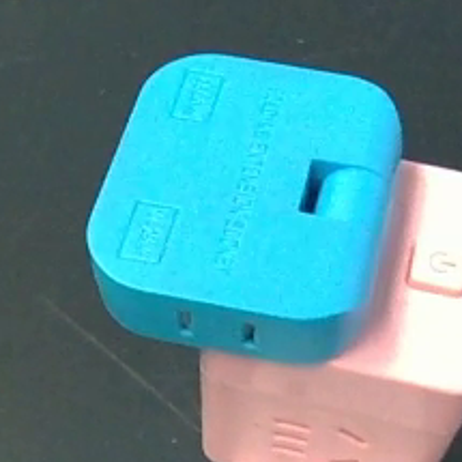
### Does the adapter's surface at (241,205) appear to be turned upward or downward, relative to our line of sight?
up

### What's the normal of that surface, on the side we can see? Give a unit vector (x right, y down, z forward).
x=0.00, y=-0.66, z=-0.75

